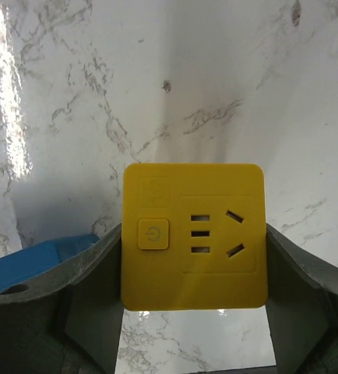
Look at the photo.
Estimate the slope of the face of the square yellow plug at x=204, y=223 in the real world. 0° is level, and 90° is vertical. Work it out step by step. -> Normal (right, down, forward): [-0.03, -0.12, -0.99]
Up: [0.10, 0.52, -0.85]
Result: 39°
